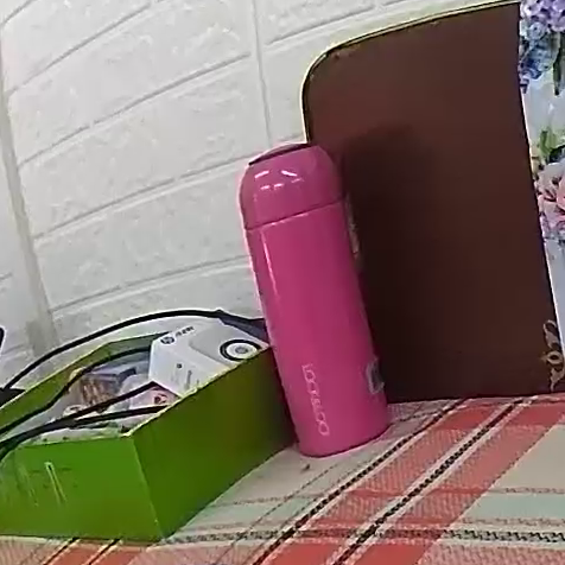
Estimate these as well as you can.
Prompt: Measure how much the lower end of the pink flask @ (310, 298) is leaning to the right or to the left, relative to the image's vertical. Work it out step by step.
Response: Ends: lower (351, 449); upper (277, 147)
Result: 14 deg to the right

